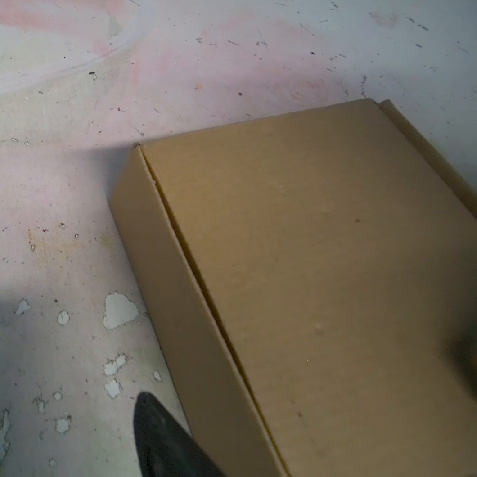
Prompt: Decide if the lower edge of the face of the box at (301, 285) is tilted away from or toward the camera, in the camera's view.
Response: Toward

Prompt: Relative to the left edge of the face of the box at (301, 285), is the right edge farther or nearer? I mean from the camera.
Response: Farther

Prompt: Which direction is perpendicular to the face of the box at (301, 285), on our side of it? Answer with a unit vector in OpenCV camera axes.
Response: (0.55, -0.38, -0.74)

